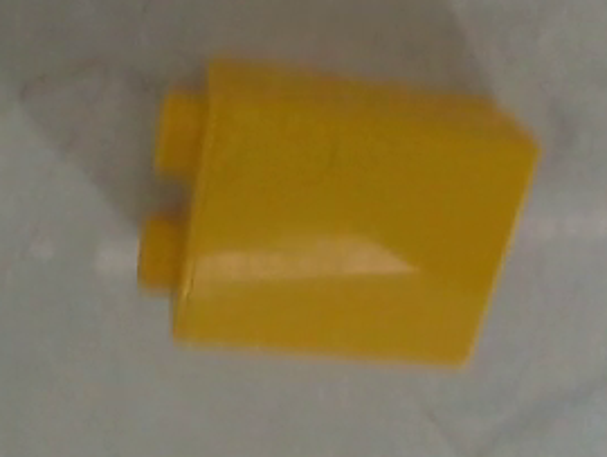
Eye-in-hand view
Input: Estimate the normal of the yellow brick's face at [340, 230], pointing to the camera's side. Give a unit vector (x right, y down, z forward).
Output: [0.14, 0.46, -0.88]
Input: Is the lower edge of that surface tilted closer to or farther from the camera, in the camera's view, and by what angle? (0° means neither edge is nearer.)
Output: farther from the camera by 28°
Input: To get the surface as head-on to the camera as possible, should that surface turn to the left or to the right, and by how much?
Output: turn it to the left by 11°
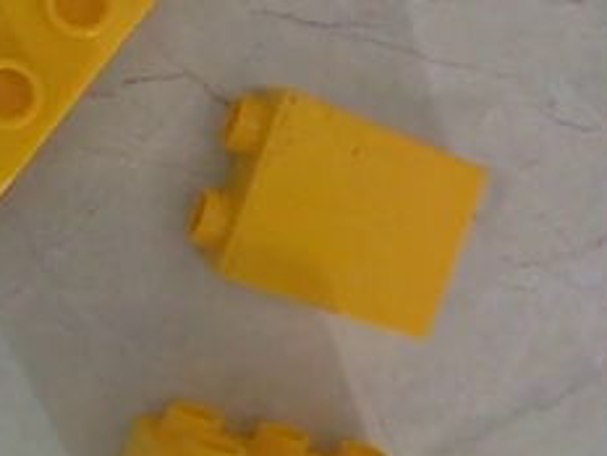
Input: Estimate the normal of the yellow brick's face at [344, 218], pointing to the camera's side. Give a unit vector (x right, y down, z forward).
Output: [0.26, 0.17, -0.95]
